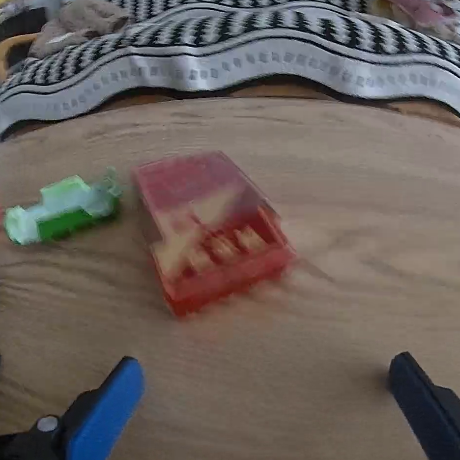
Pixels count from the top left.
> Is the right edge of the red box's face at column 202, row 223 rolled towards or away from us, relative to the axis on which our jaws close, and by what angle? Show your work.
Normal (right, down, forward): [-0.05, -0.68, -0.73]
Line between the fingertips: [0.99, -0.01, -0.12]
Result: 2 degrees away
